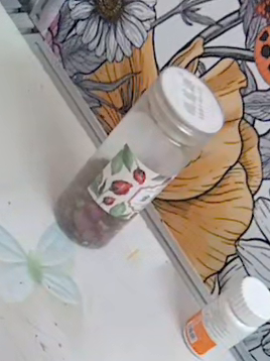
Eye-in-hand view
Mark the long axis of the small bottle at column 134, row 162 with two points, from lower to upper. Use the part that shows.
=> column 68, row 236 and column 205, row 84
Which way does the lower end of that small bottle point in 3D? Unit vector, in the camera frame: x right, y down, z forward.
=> [-0.60, 0.60, 0.52]
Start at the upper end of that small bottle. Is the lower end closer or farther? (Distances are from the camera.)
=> Farther.
